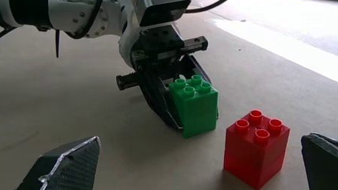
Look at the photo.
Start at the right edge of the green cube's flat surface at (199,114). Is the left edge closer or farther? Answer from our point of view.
closer

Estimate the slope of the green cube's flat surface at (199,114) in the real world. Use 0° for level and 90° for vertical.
90 degrees

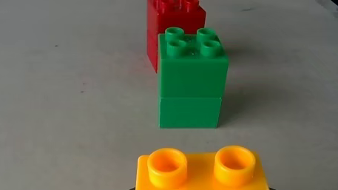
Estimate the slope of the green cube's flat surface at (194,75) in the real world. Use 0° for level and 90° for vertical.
84 degrees

